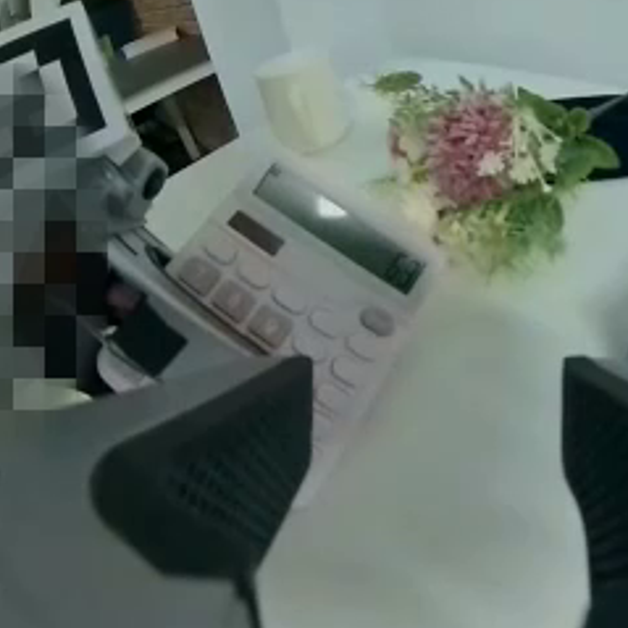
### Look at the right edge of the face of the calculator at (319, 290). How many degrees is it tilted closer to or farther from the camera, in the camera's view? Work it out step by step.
Normal (right, down, forward): x=0.05, y=0.14, z=-0.99
Result: 4 deg farther.

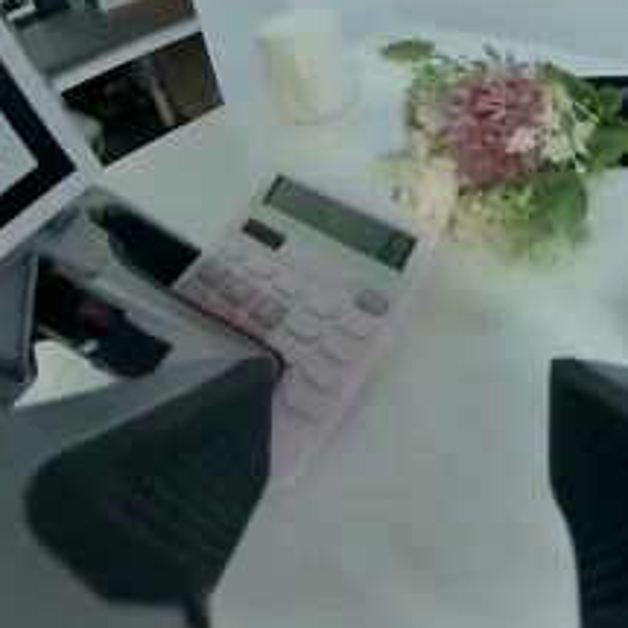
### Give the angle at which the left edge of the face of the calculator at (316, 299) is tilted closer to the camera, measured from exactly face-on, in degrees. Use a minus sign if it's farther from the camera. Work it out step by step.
Normal (right, down, forward): x=-0.04, y=-0.20, z=-0.98
Result: -2

